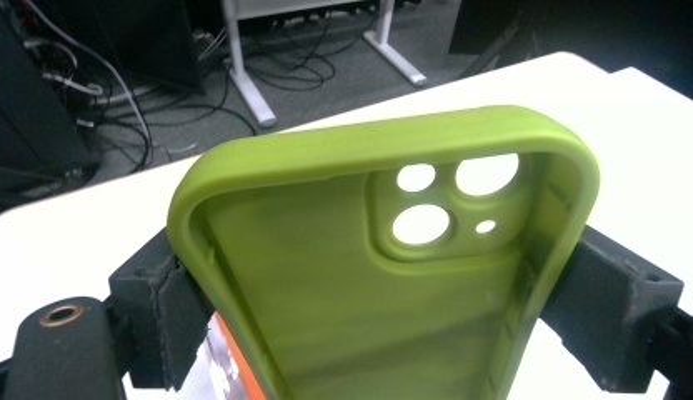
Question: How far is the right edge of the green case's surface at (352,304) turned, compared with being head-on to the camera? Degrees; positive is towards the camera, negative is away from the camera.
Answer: -7

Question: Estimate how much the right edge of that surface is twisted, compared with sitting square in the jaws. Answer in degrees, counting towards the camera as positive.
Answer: -3

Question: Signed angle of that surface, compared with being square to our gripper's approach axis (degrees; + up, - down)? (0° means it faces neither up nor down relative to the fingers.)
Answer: -15

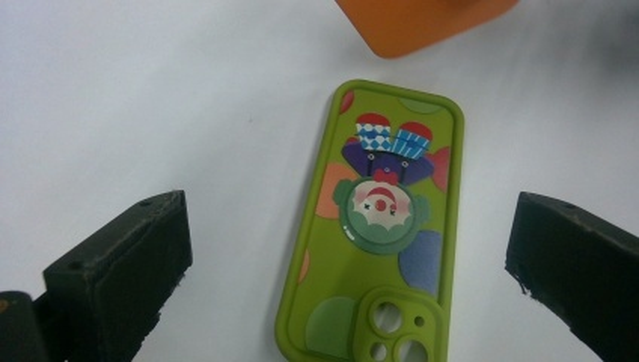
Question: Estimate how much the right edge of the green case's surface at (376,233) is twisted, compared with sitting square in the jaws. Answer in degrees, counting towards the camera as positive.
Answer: -1

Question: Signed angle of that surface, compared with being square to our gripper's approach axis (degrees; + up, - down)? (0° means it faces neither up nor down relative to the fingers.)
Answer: 39

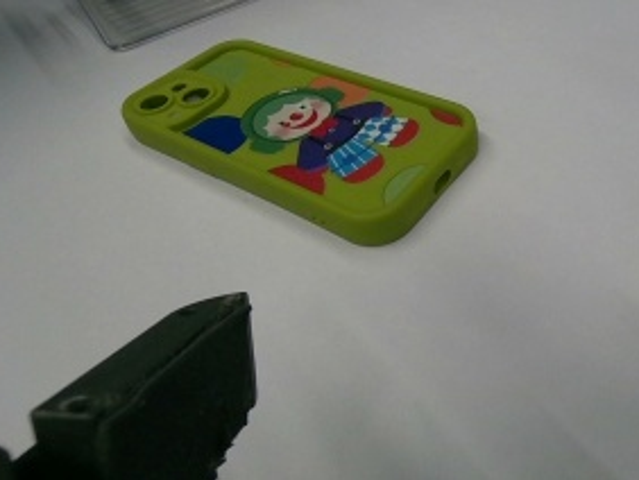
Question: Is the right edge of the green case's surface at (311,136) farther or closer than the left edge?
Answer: closer

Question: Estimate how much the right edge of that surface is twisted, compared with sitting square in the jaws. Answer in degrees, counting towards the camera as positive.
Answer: 4

